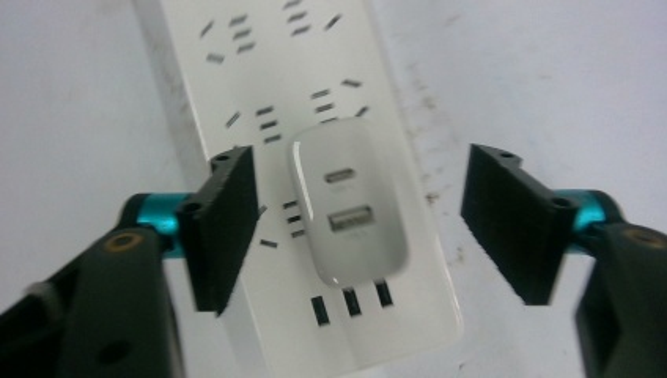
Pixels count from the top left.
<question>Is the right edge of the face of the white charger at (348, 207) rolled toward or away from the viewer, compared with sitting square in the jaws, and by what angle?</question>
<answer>2 deg toward the viewer</answer>
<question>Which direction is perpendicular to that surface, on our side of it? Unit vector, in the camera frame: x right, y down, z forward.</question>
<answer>(-0.03, -0.04, -1.00)</answer>
